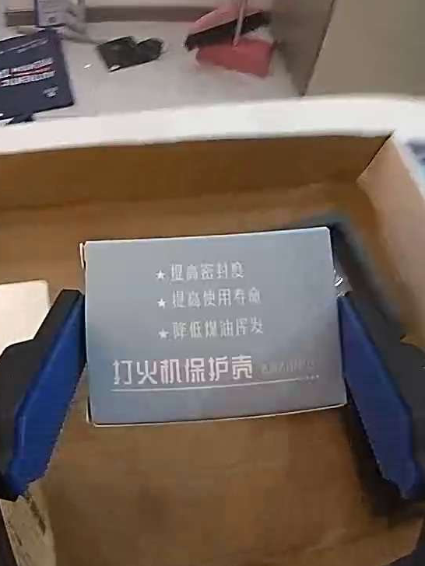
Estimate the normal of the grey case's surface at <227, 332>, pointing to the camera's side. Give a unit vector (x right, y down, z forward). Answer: [0.08, -0.16, -0.98]
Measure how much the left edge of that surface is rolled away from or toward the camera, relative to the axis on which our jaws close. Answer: Toward by 4 degrees
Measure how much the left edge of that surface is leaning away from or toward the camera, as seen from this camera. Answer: Toward by 6 degrees
